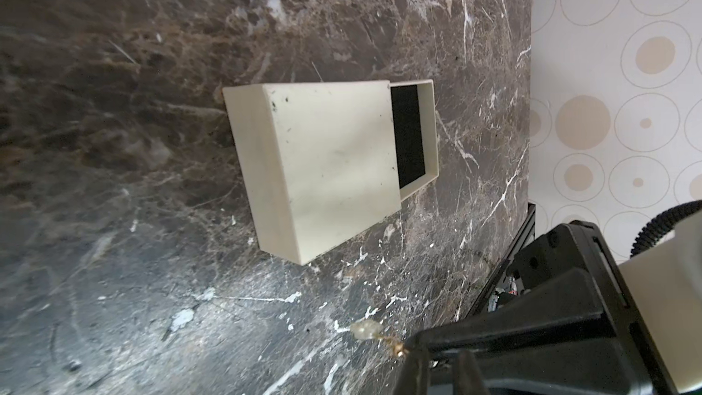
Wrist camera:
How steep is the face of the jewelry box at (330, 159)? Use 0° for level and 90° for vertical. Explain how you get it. Normal (right, down, forward): x=0.68, y=0.12, z=-0.72
Up: x=0.70, y=0.11, z=-0.70
Result: 1 degree
